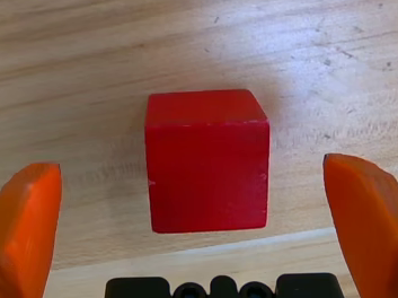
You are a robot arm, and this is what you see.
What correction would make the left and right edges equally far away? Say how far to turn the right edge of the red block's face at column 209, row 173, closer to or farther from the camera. Turn it closer to the camera by 4 deg.
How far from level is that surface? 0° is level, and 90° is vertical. 1 deg.
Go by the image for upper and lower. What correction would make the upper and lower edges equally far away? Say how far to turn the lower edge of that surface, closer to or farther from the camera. Turn it closer to the camera by 25 deg.
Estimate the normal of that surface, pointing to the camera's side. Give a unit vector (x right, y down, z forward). (0.04, 0.37, -0.93)
